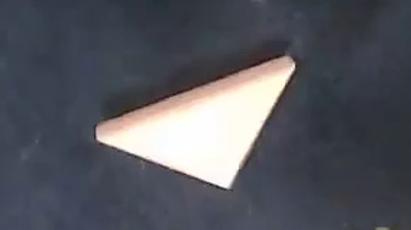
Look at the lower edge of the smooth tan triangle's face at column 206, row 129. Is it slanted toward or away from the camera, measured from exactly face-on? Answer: away
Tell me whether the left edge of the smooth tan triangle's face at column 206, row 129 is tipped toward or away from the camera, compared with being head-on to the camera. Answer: toward
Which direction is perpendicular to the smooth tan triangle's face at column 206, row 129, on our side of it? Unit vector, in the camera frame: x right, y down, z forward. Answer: x=0.13, y=0.48, z=-0.87
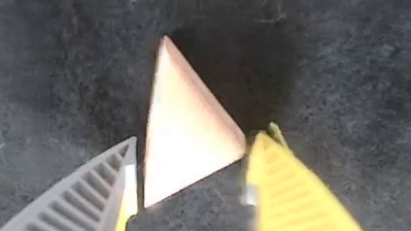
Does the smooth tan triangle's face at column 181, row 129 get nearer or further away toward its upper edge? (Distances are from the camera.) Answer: nearer
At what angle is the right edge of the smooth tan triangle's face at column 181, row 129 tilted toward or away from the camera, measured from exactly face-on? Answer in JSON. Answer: {"direction": "toward", "degrees": 6}
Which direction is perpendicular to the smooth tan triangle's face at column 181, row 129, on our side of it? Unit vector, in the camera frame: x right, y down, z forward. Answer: x=-0.05, y=0.40, z=-0.91
